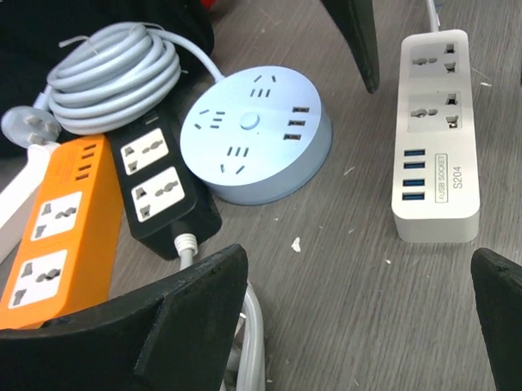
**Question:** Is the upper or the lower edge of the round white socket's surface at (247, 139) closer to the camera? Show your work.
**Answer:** Normal (right, down, forward): x=-0.39, y=-0.46, z=-0.80
Result: Lower

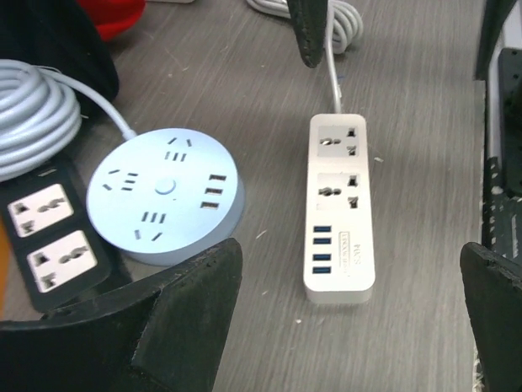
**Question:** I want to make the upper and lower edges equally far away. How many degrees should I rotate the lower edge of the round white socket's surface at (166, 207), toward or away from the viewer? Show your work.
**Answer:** Normal (right, down, forward): x=-0.12, y=-0.46, z=-0.88
Result: Turn it 27 degrees away from the viewer

